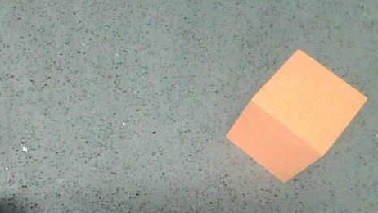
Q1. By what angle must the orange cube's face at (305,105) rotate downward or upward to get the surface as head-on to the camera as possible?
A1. turn it 31 degrees down

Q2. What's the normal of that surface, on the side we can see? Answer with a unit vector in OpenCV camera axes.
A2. (0.20, -0.47, -0.86)

